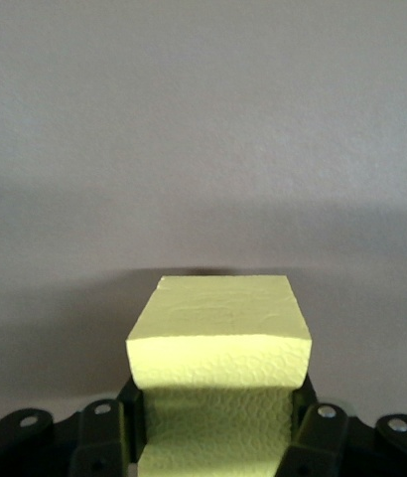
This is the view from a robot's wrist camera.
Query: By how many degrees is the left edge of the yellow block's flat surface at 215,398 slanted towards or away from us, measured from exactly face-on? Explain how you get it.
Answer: Normal (right, down, forward): [-0.04, 0.22, -0.97]
Result: 0 degrees
